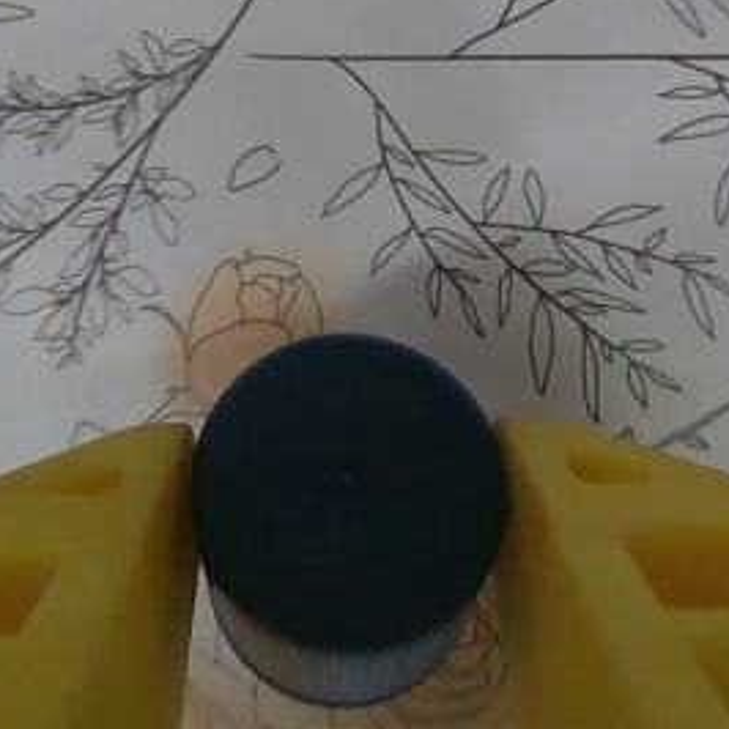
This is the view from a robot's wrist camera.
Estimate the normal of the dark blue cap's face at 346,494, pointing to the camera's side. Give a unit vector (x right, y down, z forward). (0.02, -0.13, -0.99)
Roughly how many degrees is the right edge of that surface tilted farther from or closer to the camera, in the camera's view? 0°
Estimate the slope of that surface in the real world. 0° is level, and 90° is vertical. 18°
